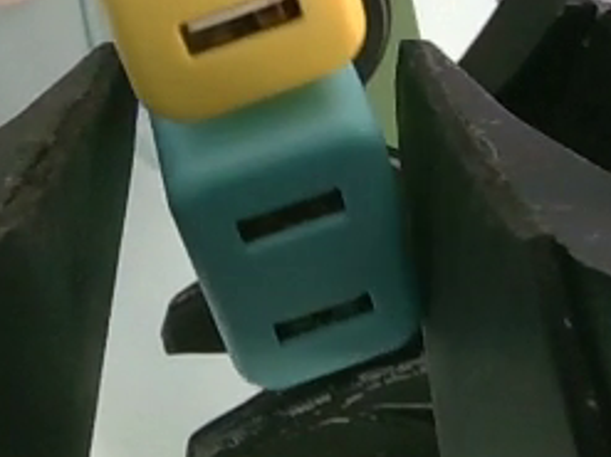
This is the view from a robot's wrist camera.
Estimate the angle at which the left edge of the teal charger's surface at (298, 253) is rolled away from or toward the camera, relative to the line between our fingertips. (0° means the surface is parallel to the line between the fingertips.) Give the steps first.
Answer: Normal (right, down, forward): [0.21, 0.63, -0.74]
Line between the fingertips: [1.00, -0.01, 0.03]
Result: 10° toward the camera
